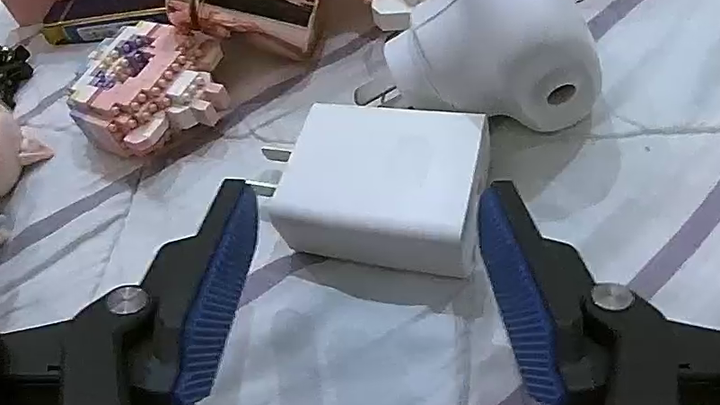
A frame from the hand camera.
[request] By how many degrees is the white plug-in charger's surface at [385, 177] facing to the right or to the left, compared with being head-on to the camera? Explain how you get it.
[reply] Normal (right, down, forward): (-0.22, -0.48, -0.85)
Result: to the left by 12°
